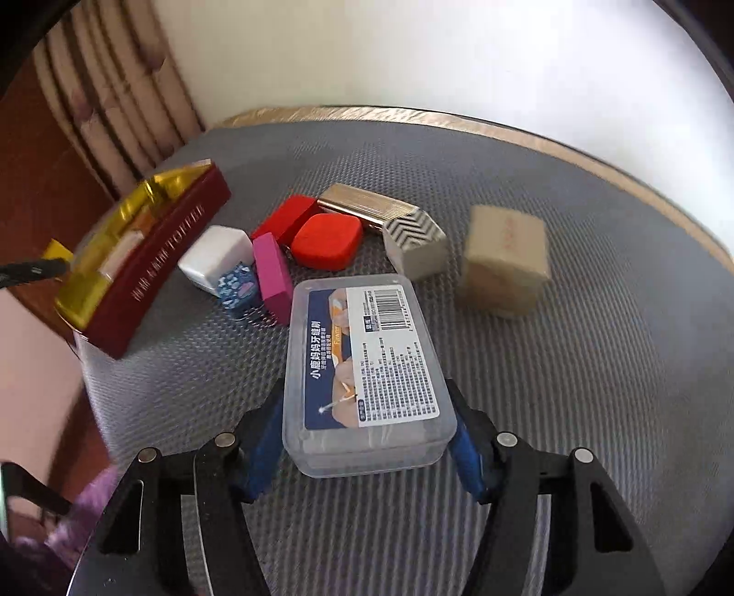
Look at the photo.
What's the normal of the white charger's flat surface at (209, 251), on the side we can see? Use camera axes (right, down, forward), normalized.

[-0.16, -0.51, -0.85]

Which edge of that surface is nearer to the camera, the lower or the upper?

Lower

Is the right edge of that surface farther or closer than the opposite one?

Closer

